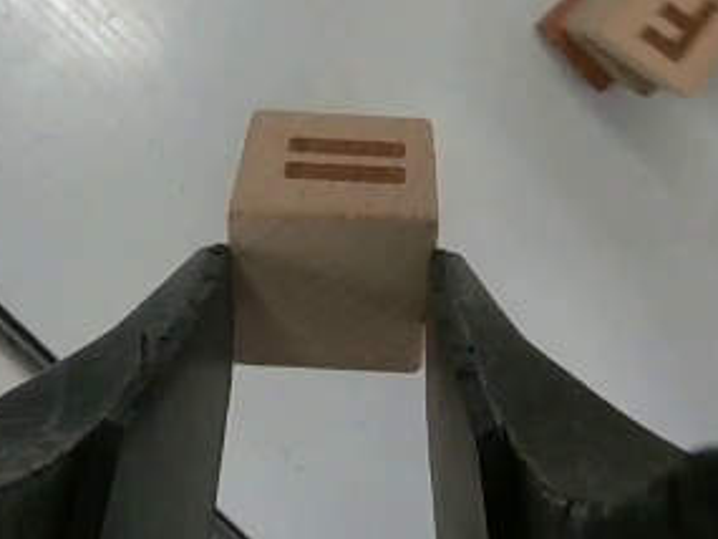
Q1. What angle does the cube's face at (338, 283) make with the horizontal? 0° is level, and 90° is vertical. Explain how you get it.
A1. Normal (right, down, forward): (-0.01, 0.61, -0.79)
Up: (0.00, 0.30, -0.95)
Result: 20 degrees

